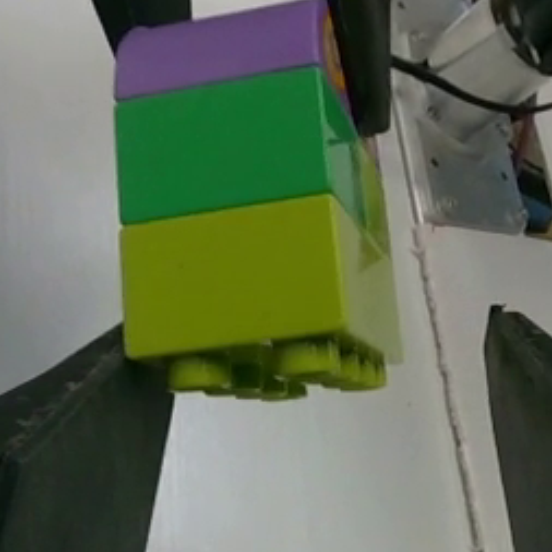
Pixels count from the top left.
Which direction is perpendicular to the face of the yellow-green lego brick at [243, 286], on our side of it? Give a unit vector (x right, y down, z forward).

x=-0.28, y=-0.20, z=-0.94

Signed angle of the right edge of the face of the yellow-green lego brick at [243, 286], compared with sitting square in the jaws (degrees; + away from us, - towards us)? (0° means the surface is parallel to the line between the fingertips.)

-11

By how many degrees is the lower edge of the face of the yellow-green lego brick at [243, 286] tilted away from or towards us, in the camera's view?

towards by 12 degrees

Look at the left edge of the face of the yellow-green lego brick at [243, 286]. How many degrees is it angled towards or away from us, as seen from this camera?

away by 19 degrees

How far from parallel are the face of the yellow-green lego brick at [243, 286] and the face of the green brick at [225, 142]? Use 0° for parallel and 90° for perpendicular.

2 degrees

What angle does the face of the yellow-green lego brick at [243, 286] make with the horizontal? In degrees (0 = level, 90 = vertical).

47 degrees

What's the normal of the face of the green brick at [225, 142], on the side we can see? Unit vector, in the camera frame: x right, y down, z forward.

x=-0.28, y=-0.23, z=-0.93

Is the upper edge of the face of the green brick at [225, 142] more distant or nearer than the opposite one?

more distant

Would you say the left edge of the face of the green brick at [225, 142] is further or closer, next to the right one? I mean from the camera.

further

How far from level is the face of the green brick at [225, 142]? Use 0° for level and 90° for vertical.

46 degrees

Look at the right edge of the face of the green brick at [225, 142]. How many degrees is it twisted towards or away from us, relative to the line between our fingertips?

towards by 10 degrees

